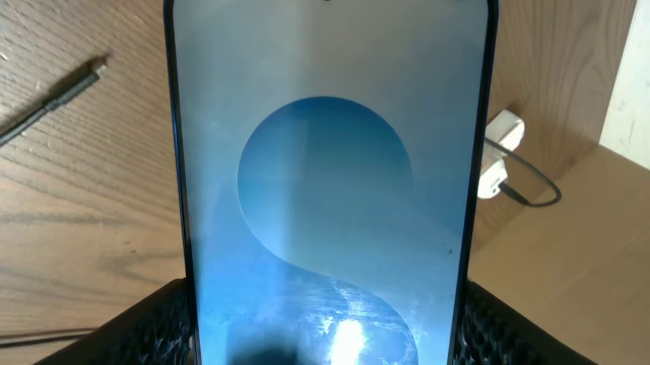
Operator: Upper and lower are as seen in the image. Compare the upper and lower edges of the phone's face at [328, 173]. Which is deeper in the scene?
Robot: Lower
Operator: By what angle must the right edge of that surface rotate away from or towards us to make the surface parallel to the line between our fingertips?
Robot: Turn it away from us by 4°
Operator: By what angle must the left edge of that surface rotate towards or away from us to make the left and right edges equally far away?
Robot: Turn it towards us by 4°
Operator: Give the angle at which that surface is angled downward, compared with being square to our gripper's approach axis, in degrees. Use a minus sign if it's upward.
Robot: -11
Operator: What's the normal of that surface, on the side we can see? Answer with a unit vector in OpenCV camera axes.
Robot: [-0.07, 0.26, -0.96]
